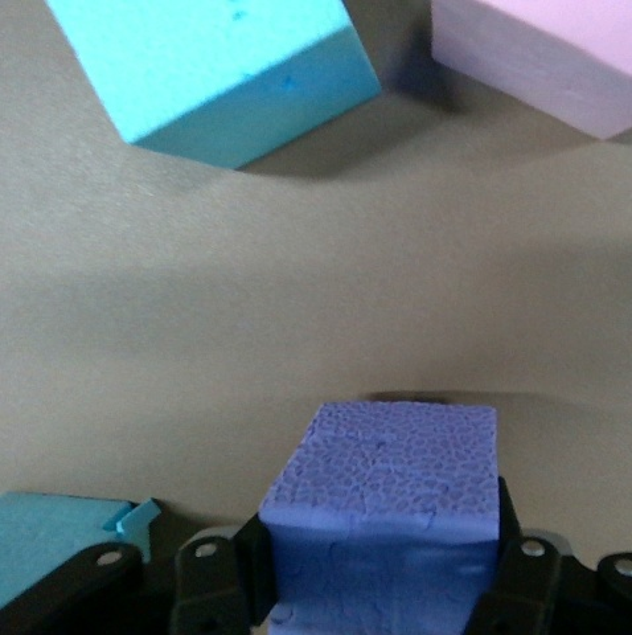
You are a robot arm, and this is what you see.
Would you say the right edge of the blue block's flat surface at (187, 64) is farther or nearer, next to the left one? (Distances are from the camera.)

nearer

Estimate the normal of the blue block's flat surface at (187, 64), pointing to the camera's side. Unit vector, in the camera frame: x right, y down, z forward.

x=-0.20, y=0.21, z=-0.96

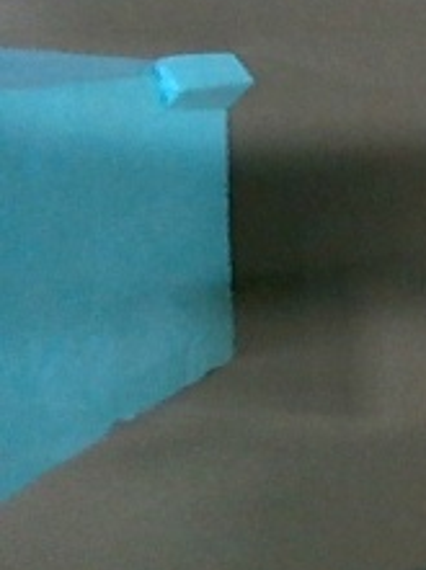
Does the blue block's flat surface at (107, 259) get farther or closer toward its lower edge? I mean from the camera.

farther

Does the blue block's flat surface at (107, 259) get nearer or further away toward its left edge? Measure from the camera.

nearer

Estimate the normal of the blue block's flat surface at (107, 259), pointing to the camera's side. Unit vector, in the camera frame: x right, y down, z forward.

x=0.86, y=0.10, z=-0.50

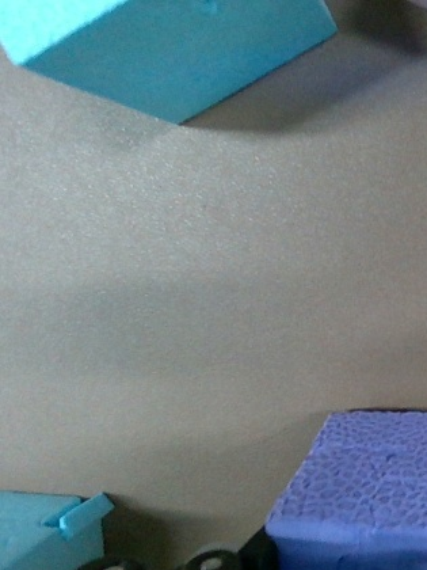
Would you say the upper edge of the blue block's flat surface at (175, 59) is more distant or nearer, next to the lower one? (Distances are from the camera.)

nearer

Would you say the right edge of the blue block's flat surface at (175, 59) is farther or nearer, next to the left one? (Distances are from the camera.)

farther

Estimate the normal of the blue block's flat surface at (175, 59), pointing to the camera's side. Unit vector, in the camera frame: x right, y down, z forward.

x=0.46, y=0.88, z=-0.10

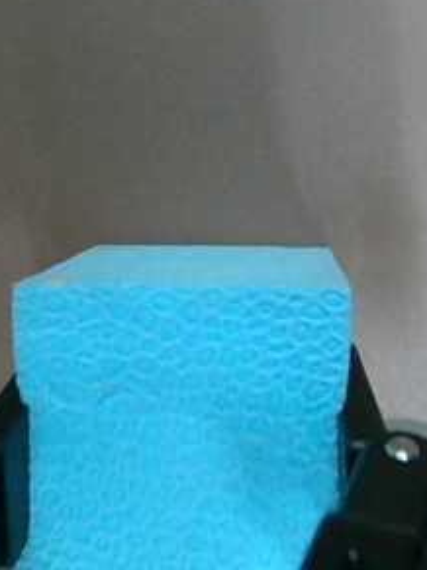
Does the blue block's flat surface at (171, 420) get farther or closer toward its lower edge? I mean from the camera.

farther

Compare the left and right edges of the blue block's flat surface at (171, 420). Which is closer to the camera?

the right edge

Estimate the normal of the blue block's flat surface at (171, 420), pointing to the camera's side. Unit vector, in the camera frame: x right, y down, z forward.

x=-0.08, y=0.18, z=-0.98

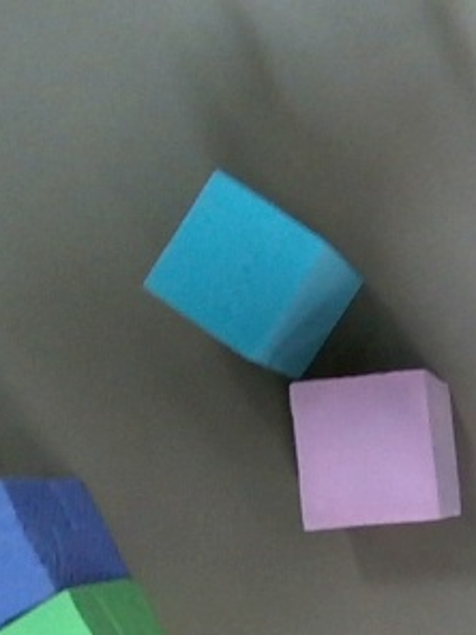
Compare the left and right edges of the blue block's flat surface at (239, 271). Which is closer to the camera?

the right edge

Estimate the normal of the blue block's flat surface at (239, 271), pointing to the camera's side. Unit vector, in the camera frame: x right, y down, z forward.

x=-0.40, y=-0.18, z=-0.90

